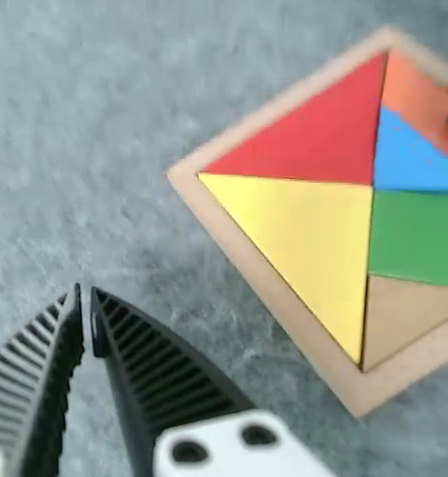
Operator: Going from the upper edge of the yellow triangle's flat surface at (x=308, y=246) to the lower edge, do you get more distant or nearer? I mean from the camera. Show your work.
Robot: Normal (right, down, forward): (-0.13, -0.42, -0.90)
Result: nearer
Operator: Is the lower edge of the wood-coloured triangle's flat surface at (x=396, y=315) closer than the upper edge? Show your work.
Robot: Normal (right, down, forward): (-0.09, -0.42, -0.90)
Result: yep
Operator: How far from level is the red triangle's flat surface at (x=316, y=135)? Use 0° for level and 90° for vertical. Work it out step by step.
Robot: Normal (right, down, forward): (-0.12, -0.42, -0.90)
Up: (-0.11, -0.43, -0.89)
Result: 1 deg
